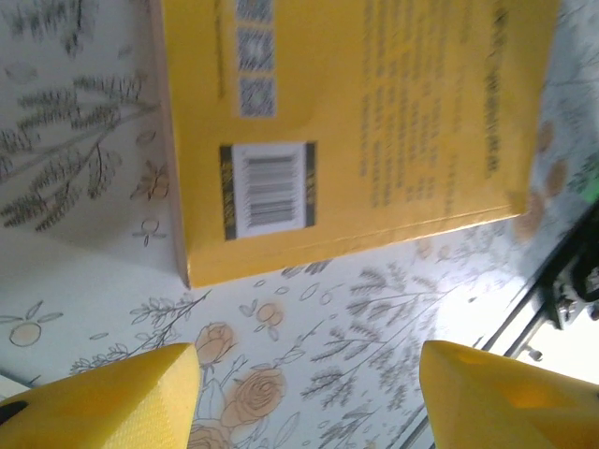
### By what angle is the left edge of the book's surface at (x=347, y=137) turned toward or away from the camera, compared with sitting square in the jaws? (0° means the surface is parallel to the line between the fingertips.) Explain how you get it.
Normal (right, down, forward): x=0.49, y=0.22, z=-0.84
Line between the fingertips: x=1.00, y=-0.02, z=-0.02
Result: 30° toward the camera

